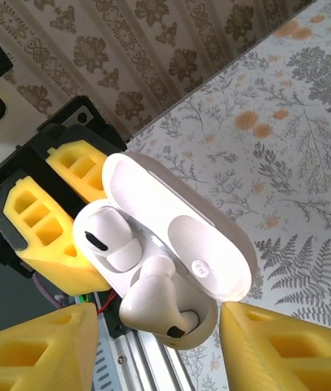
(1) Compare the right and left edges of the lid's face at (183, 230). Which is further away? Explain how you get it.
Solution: Normal (right, down, forward): [-0.59, 0.30, -0.75]
Result: The left edge.
